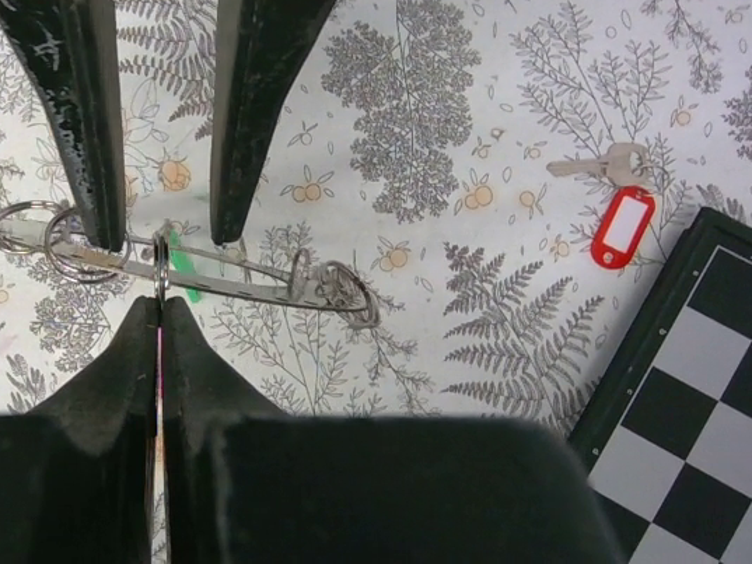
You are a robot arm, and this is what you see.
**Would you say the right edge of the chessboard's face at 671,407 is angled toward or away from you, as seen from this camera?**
Away

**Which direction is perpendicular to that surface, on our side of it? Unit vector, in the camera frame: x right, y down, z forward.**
[0.24, 0.01, -0.97]

